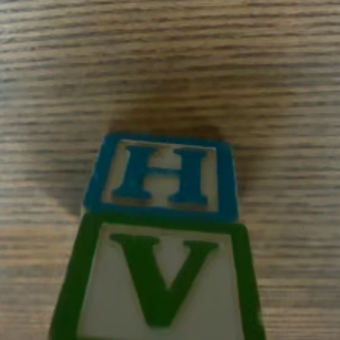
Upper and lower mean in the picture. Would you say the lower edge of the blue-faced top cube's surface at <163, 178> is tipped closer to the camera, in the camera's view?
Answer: yes
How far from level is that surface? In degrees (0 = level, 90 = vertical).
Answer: 87 degrees
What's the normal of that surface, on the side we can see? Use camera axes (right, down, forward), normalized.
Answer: x=0.06, y=-0.85, z=-0.52
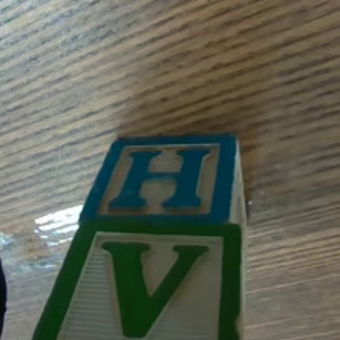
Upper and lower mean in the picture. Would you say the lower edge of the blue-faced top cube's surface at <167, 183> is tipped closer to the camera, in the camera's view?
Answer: yes
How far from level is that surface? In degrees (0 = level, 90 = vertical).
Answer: 90 degrees
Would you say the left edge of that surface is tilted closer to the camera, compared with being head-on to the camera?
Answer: no
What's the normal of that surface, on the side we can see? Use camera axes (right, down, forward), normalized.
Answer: x=-0.14, y=-0.79, z=-0.59
